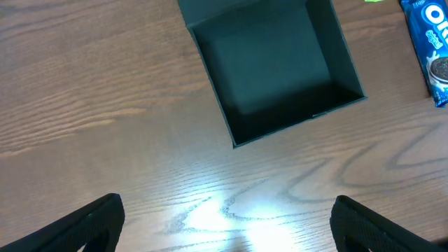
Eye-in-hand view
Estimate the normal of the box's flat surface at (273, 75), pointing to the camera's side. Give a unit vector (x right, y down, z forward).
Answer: (-0.03, 0.05, -1.00)
